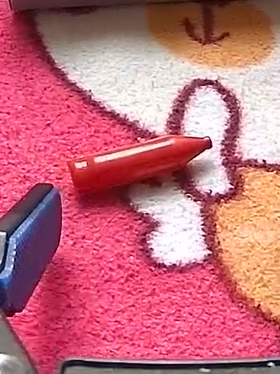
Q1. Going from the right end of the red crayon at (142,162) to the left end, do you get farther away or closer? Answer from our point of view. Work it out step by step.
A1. Ends: left (72,180); right (211,142)
Axis, right to left (right, down, forward): x=-0.95, y=0.27, z=-0.15
Result: closer

